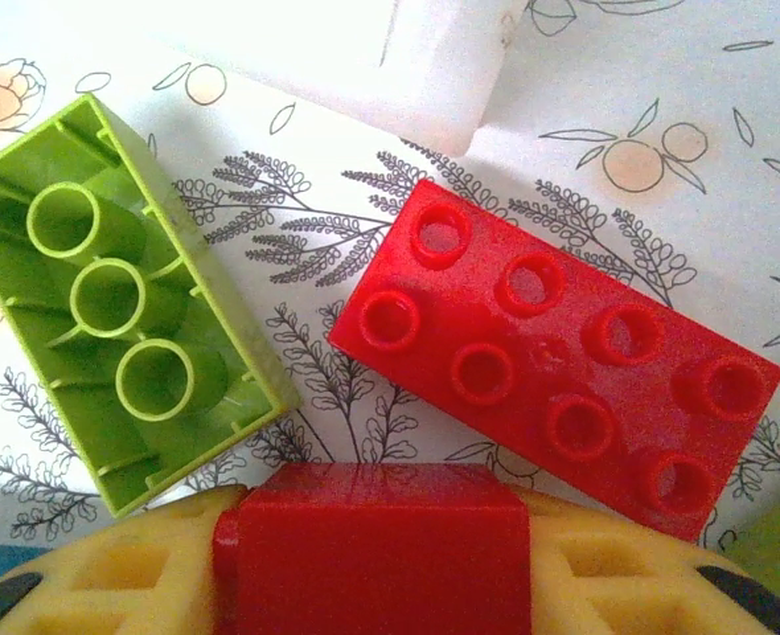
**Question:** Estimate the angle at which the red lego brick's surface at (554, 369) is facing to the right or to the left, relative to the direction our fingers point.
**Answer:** Left by 4 degrees

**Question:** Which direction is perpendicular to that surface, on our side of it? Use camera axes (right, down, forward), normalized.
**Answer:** (-0.01, -0.07, -1.00)

